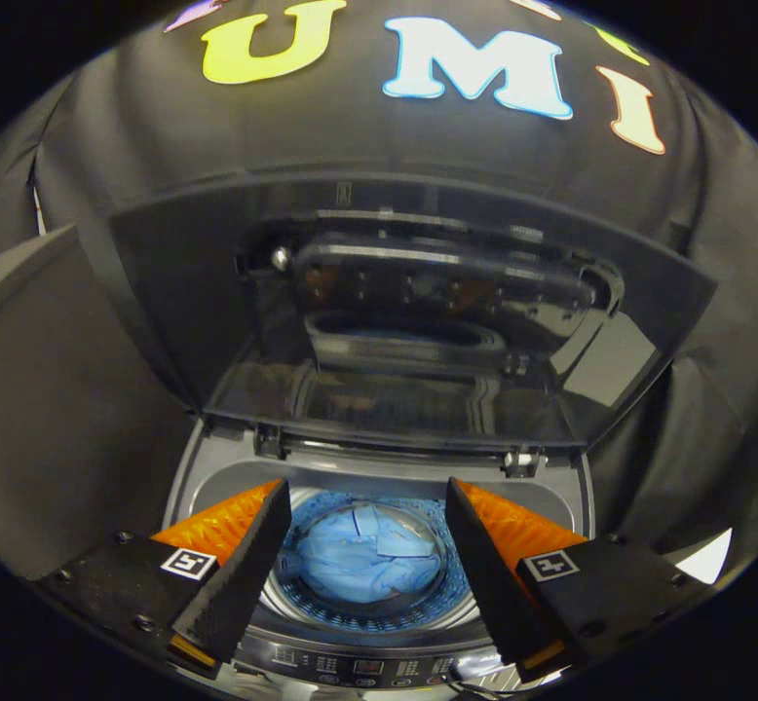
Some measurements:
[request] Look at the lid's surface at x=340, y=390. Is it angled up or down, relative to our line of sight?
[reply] down
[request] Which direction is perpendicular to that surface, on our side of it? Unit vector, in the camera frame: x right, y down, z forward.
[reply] (-0.10, 0.66, -0.74)
